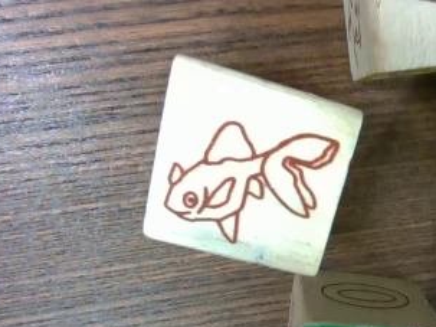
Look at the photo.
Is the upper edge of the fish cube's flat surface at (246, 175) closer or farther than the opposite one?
Closer.
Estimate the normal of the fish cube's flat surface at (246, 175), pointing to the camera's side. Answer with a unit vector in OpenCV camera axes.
(-0.14, 0.13, -0.98)
